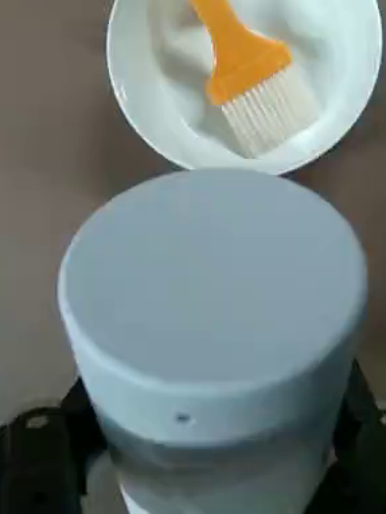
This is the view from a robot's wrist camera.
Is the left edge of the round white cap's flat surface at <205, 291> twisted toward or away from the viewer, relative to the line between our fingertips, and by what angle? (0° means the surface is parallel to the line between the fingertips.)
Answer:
2° toward the viewer
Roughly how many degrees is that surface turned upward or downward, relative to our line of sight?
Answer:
35° upward
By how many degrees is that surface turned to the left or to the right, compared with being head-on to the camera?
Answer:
4° to the left
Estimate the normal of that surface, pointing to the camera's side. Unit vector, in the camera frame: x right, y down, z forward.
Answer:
x=-0.07, y=-0.63, z=-0.77
